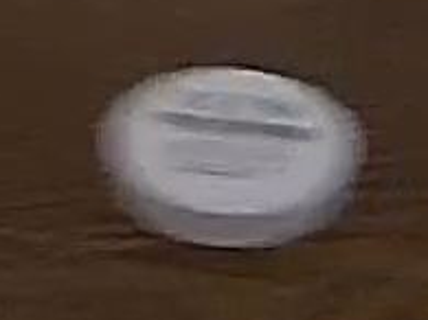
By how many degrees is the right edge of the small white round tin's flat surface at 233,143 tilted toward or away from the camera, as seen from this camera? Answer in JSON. {"direction": "away", "degrees": 4}
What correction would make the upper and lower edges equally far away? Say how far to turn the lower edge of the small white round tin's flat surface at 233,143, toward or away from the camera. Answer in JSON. {"turn": "away", "degrees": 48}
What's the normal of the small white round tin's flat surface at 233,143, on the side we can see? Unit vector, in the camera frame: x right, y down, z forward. x=0.04, y=-0.73, z=-0.68
